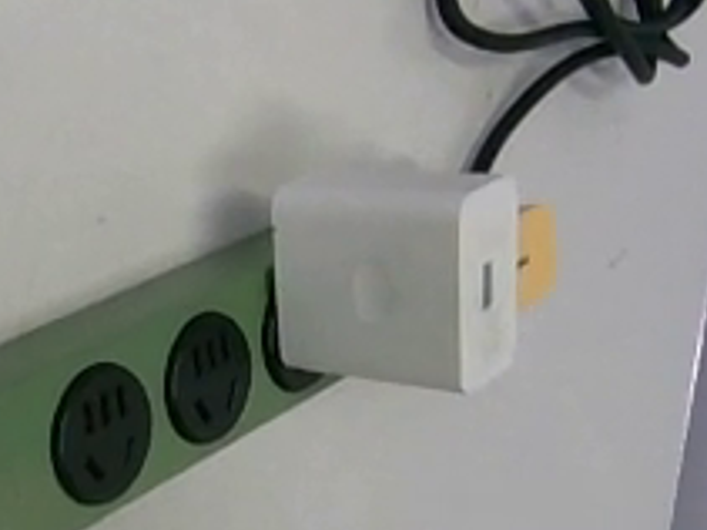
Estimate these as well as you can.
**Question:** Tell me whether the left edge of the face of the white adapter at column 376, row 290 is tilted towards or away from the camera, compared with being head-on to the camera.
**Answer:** away from the camera

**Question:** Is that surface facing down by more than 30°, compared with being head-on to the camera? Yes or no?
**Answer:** no

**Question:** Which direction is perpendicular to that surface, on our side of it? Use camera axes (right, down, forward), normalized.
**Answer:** (-0.53, 0.27, -0.81)

